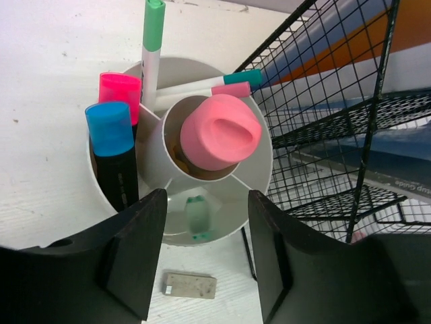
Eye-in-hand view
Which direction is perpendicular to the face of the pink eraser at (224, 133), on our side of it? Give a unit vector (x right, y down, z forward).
[0.16, 0.26, -0.95]
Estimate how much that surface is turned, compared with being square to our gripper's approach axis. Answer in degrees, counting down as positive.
-34
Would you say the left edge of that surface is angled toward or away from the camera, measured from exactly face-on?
toward the camera
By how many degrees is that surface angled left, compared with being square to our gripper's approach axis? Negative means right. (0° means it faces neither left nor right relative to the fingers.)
-12
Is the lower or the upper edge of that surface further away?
the lower edge
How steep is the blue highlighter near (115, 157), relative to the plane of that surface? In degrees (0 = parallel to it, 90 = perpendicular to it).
26 deg
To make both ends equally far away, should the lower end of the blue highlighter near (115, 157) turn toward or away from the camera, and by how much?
turn it 42 deg toward the camera
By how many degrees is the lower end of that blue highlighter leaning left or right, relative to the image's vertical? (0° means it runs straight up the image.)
8 deg right
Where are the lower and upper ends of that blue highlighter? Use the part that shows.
(122, 210) and (108, 102)
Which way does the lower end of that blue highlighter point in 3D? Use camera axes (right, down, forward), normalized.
[-0.15, 0.75, 0.65]
